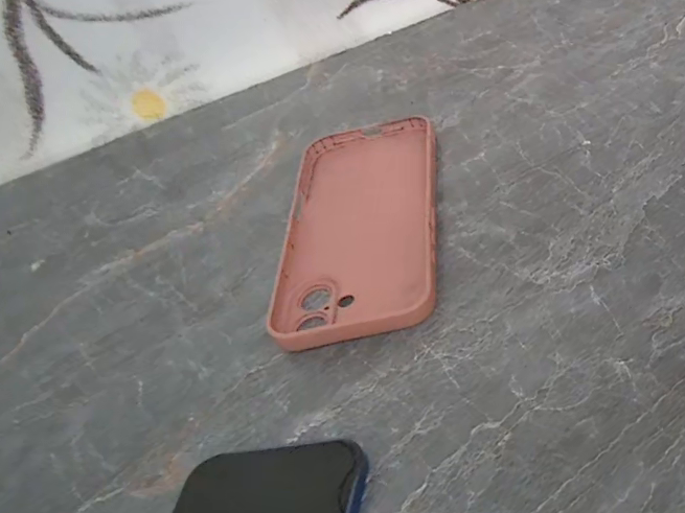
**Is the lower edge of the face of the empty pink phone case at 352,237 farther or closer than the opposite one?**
closer

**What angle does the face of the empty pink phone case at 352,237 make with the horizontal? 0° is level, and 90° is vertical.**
0 degrees

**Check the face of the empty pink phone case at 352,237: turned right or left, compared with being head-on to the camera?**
left

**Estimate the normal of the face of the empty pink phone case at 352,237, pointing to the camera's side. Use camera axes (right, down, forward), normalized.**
(-0.41, -0.67, -0.62)

